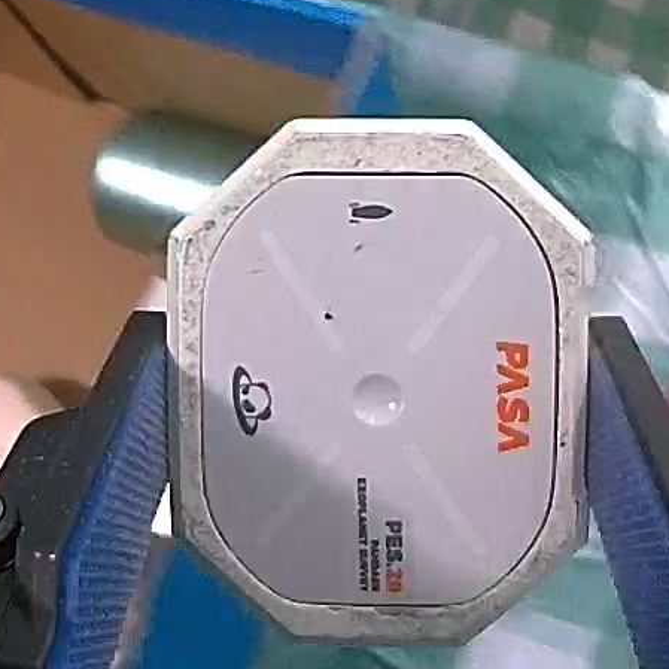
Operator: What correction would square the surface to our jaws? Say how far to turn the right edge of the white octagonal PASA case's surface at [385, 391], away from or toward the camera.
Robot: Turn it 3° away from the camera
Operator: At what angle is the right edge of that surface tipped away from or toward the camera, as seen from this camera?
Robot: 2° toward the camera
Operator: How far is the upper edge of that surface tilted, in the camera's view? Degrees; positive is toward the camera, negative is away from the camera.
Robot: 4
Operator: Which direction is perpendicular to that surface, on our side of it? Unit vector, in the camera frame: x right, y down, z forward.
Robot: [-0.10, 0.01, -1.00]
